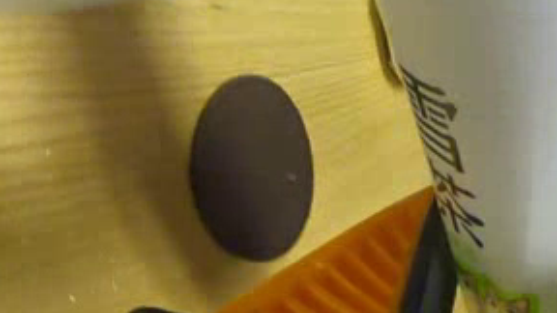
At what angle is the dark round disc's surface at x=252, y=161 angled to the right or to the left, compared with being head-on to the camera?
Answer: Right by 51°
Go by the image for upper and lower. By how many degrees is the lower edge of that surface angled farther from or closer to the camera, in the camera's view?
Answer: 0°
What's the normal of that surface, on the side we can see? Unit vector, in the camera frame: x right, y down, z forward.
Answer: x=0.81, y=-0.01, z=-0.59
